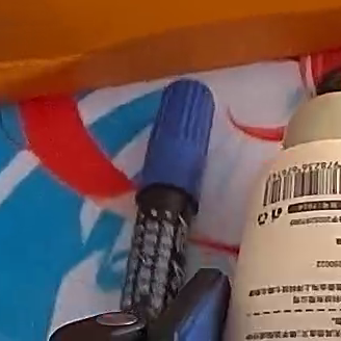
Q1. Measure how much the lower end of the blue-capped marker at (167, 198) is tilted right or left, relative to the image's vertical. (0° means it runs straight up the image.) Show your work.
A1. Ends: lower (143, 318); upper (193, 79)
Result: 12 deg left

